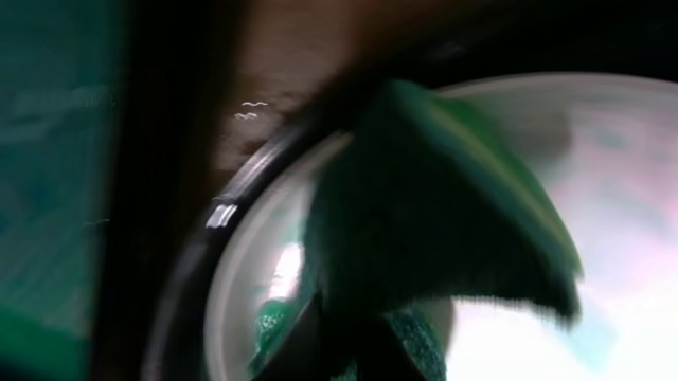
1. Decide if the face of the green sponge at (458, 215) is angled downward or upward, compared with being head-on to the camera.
down
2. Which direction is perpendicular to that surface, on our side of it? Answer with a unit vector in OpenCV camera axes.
(0.00, 0.12, -0.99)
